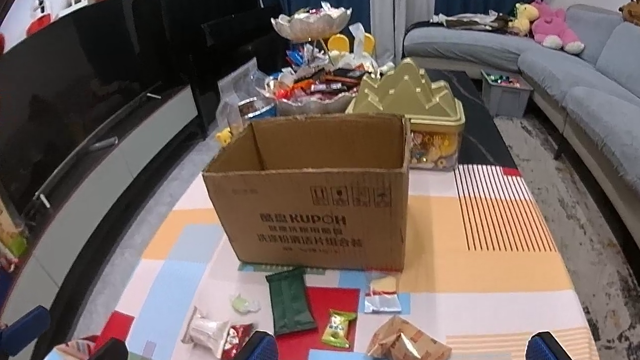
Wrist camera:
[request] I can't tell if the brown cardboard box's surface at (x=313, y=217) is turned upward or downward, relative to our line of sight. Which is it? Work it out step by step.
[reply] Normal (right, down, forward): x=-0.25, y=0.57, z=-0.78
Result: downward
